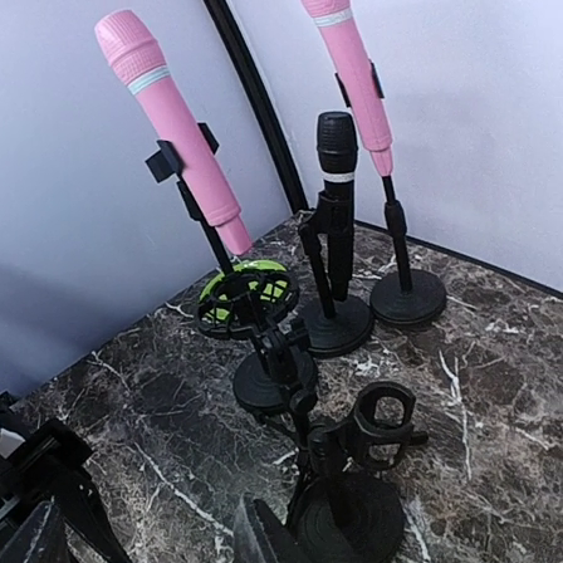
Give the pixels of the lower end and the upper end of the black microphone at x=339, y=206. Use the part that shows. x=339, y=300 and x=334, y=112
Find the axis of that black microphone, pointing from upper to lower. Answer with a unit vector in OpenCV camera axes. [0.06, 0.82, 0.57]
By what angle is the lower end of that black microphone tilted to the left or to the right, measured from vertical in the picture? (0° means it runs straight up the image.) 2 degrees to the right.
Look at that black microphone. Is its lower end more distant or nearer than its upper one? More distant.
